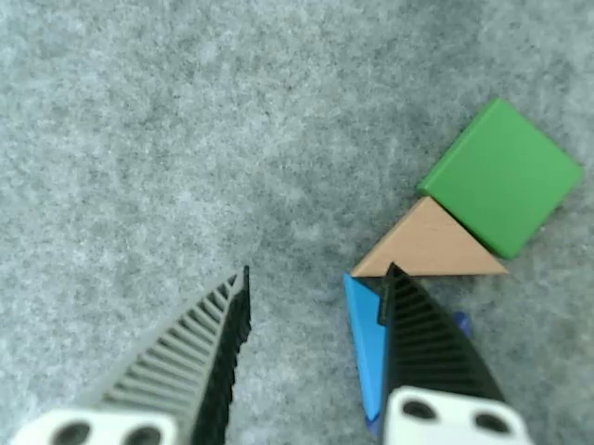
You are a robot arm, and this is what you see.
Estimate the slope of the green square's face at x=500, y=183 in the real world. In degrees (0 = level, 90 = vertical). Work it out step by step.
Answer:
Normal (right, down, forward): x=0.01, y=0.11, z=-0.99
Up: x=0.02, y=0.09, z=-1.00
Result: 1°
